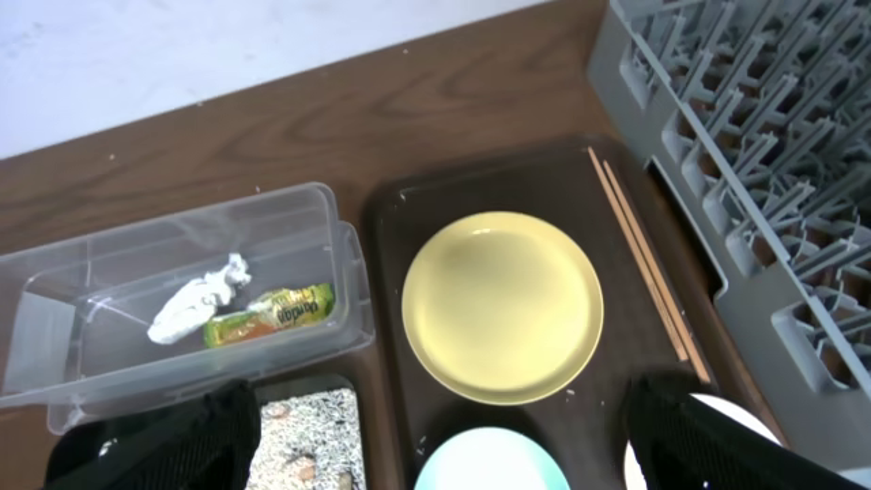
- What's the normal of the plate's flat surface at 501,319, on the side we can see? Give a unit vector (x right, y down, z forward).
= x=-0.11, y=-0.41, z=-0.91
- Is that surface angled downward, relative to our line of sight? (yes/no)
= No.
